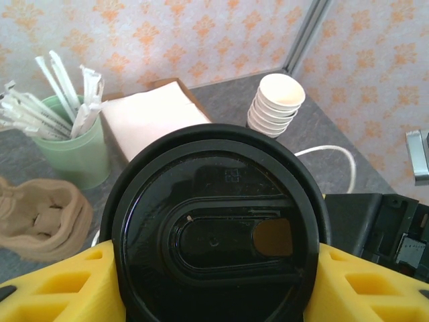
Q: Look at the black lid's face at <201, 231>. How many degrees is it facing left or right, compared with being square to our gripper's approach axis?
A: right by 3 degrees
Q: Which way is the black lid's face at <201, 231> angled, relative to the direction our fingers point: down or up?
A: up
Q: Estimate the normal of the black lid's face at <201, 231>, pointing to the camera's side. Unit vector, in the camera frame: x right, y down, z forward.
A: (0.03, -0.17, -0.98)
